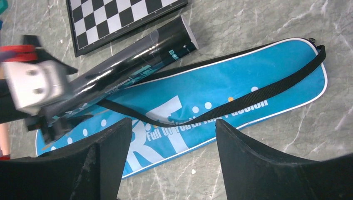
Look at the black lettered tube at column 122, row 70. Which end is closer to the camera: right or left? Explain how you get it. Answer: Ends: right column 190, row 29; left column 45, row 119
Axis, left to right (right, down, forward): x=0.86, y=-0.44, z=-0.27
Result: Right
